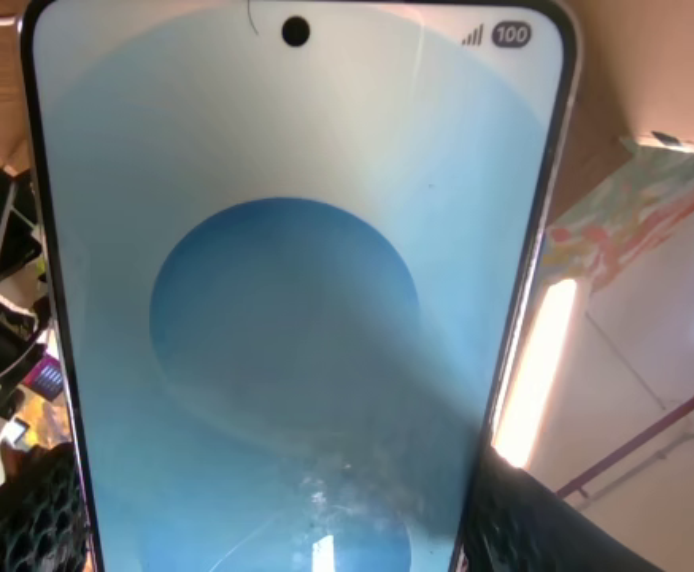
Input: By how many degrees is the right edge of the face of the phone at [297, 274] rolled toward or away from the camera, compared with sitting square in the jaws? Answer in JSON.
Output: {"direction": "away", "degrees": 1}
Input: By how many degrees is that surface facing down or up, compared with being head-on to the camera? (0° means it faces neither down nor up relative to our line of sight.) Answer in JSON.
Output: {"direction": "down", "degrees": 18}
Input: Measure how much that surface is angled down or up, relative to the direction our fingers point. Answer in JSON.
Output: {"direction": "up", "degrees": 6}
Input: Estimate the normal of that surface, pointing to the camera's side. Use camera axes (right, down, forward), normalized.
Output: [0.14, 0.34, -0.93]
